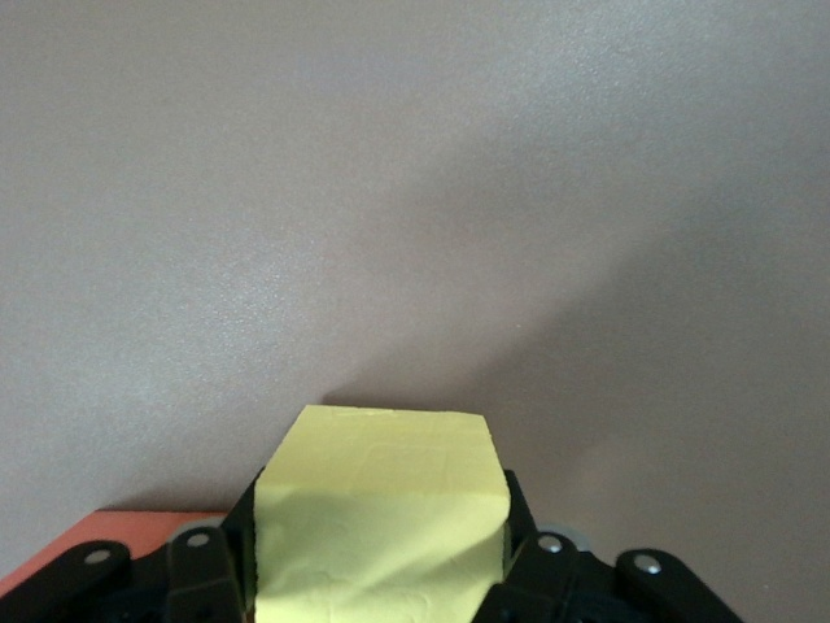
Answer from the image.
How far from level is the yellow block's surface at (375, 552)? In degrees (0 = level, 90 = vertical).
2°
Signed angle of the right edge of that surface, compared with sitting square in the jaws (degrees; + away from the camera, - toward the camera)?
0
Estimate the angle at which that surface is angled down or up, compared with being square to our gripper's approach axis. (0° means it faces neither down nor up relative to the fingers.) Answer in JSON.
{"direction": "down", "degrees": 1}
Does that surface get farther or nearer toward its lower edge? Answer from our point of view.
farther
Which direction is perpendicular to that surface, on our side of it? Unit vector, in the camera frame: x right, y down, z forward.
[-0.01, 0.09, -1.00]
